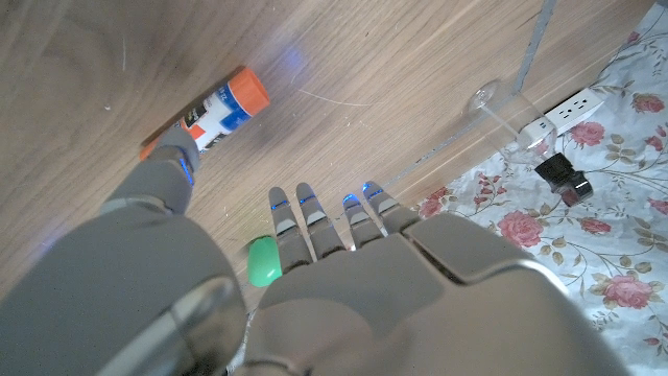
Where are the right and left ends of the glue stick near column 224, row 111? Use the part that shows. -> column 261, row 83 and column 186, row 141
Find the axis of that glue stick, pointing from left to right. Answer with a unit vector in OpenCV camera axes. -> [0.85, -0.52, -0.09]
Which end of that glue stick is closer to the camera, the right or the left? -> right
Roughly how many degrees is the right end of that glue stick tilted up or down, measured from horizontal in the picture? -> 38° up
